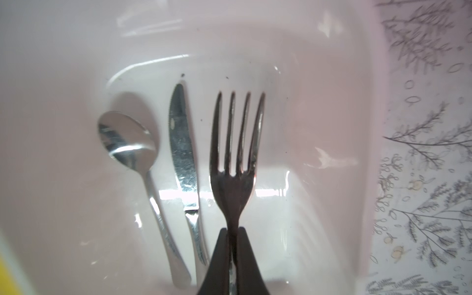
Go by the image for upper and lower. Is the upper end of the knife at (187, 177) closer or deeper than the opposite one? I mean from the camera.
closer
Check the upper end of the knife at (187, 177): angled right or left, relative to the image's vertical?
left
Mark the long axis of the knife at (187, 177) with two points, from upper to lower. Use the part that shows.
(172, 84) and (204, 284)
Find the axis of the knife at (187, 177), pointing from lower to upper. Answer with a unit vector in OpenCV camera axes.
(-0.07, -0.95, -0.31)
